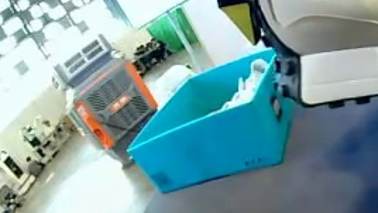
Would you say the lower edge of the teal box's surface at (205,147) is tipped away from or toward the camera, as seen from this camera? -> Away
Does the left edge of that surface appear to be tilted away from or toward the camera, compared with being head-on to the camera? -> Away
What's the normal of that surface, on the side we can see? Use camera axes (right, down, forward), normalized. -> [-0.32, 0.49, -0.81]
